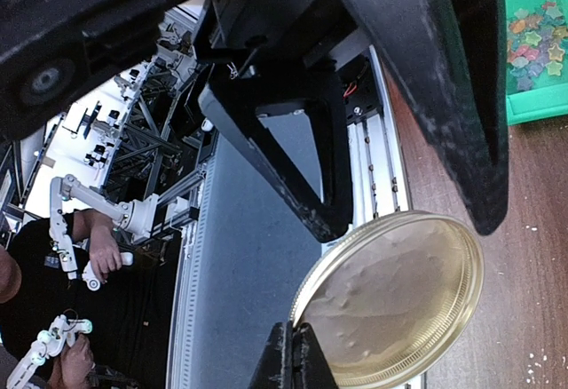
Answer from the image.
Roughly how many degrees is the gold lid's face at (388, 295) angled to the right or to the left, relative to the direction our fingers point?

right by 16 deg

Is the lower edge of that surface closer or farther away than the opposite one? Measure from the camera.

farther away

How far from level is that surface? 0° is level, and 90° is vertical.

72 deg

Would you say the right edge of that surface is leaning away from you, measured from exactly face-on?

yes

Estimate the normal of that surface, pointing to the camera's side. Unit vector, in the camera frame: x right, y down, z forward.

[0.24, 0.27, -0.93]

